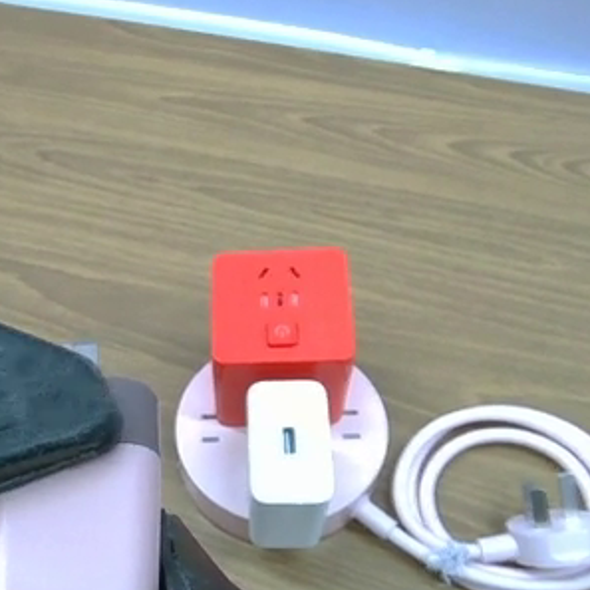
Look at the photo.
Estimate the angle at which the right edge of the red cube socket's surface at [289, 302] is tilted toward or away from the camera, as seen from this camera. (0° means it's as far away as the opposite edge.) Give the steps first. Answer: Normal (right, down, forward): (0.03, -0.60, -0.80)
Result: away from the camera by 2°
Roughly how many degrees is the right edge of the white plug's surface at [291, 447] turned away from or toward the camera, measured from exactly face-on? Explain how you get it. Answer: Normal (right, down, forward): (0.05, -0.59, -0.81)
Result: away from the camera by 4°
